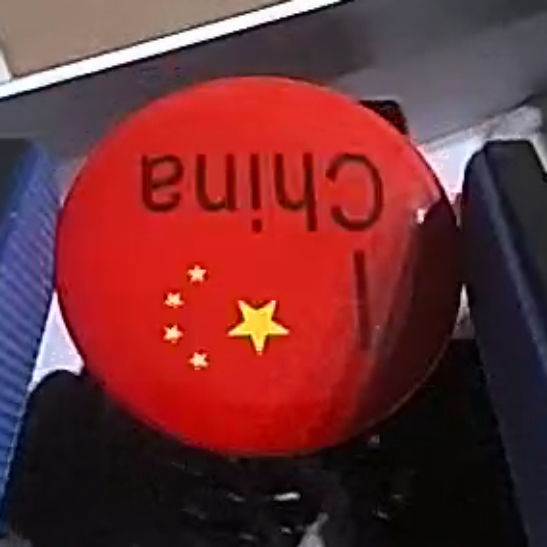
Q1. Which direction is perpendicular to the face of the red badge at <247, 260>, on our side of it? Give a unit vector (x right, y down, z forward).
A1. x=0.00, y=-0.34, z=-0.94

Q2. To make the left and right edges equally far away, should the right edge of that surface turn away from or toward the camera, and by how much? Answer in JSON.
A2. {"turn": "away", "degrees": 1}

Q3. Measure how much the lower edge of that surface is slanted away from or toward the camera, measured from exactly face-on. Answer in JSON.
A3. {"direction": "toward", "degrees": 20}

